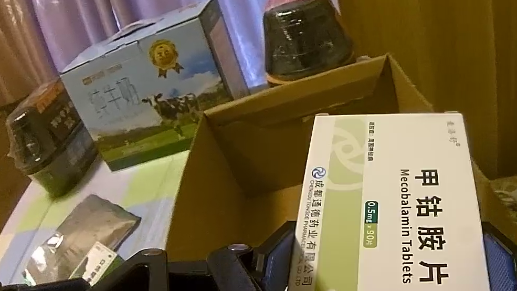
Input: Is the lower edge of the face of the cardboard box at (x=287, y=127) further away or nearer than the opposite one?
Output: further away
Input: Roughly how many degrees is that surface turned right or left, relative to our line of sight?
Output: right by 3 degrees
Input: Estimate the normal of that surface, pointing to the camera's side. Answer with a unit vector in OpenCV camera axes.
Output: [-0.01, 0.55, -0.84]
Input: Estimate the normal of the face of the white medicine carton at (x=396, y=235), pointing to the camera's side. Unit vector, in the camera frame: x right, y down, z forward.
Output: [-0.26, -0.68, -0.68]
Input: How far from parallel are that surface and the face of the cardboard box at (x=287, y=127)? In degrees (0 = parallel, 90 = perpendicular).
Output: 78 degrees
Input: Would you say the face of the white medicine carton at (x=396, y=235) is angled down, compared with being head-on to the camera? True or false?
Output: false
